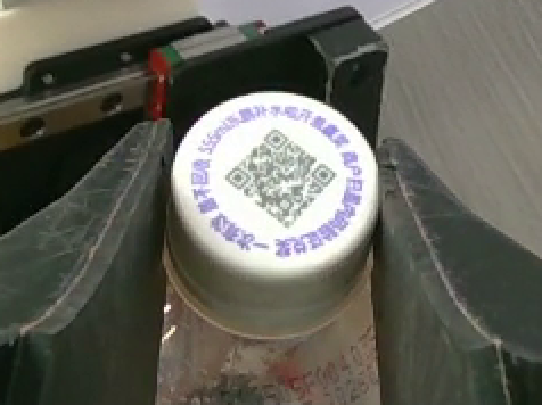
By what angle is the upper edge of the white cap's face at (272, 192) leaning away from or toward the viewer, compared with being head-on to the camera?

Away from the viewer by 30 degrees

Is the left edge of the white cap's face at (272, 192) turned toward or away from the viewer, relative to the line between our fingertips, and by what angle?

Toward the viewer by 3 degrees

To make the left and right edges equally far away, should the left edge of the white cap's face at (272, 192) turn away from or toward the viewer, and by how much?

Turn it away from the viewer by 3 degrees

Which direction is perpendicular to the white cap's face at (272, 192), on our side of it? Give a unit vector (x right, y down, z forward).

[0.04, -0.48, -0.87]

